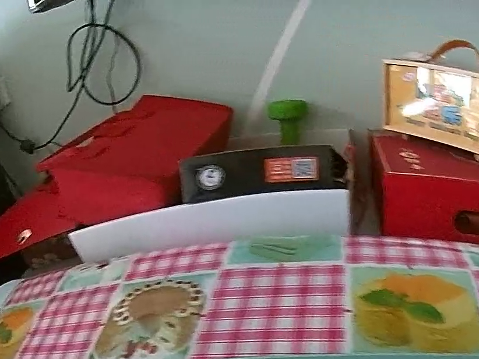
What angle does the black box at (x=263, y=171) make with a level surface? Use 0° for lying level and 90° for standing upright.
3°
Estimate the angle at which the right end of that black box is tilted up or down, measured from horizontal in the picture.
Up by 5°
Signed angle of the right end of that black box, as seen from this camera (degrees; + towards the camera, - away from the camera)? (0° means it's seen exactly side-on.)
6
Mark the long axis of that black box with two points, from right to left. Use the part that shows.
(x=349, y=168) and (x=179, y=182)
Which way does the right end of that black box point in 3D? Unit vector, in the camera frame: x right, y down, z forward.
x=0.98, y=-0.09, z=-0.17
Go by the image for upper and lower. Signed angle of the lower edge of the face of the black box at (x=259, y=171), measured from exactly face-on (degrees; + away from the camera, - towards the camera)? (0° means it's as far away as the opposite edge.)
0
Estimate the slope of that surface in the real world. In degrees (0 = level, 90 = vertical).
70°
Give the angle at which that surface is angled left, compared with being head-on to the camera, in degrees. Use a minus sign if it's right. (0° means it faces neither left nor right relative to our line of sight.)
6
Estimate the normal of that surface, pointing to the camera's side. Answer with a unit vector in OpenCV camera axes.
x=-0.16, y=0.03, z=-0.99
